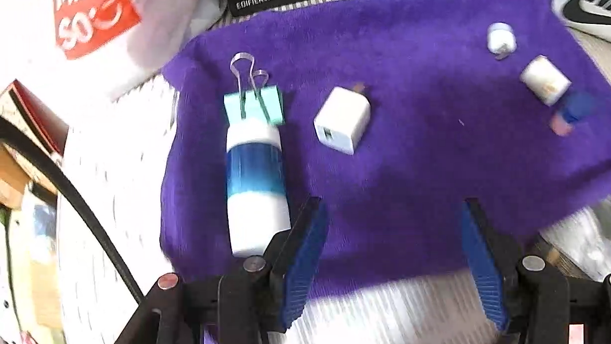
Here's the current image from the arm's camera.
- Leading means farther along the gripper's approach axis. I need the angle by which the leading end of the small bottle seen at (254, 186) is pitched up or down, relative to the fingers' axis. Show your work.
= Ends: upper (253, 116); lower (259, 256)
Axis, lower to upper (right, down, forward): [-0.09, -0.91, 0.41]
Fingers: [0.26, -0.40, 0.88]
Result: up by 44°
